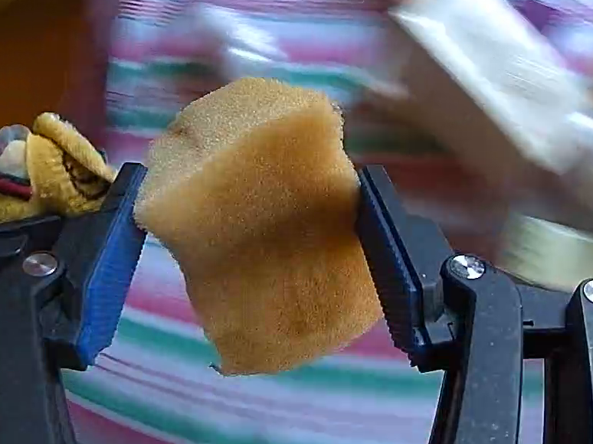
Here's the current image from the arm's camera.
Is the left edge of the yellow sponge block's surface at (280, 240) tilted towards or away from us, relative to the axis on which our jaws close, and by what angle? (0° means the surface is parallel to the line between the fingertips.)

towards us by 5°

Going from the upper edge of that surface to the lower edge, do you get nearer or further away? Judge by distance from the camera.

further away

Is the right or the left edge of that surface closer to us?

the left edge

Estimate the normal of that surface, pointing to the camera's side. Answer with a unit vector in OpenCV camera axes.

[0.17, 0.38, -0.91]

